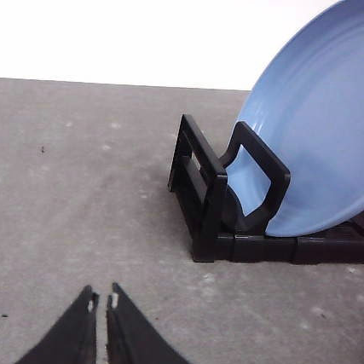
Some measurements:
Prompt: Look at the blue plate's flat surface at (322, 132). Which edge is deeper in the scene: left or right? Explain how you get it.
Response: Normal (right, down, forward): [-0.84, -0.34, -0.42]
Result: the left edge

